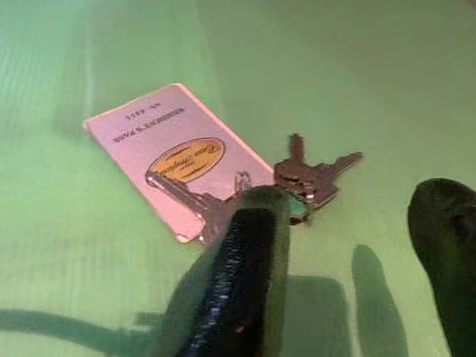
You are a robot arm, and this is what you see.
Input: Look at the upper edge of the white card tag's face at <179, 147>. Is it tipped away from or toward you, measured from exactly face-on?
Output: away from me
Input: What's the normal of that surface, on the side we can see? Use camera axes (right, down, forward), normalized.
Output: x=0.06, y=-0.64, z=-0.76
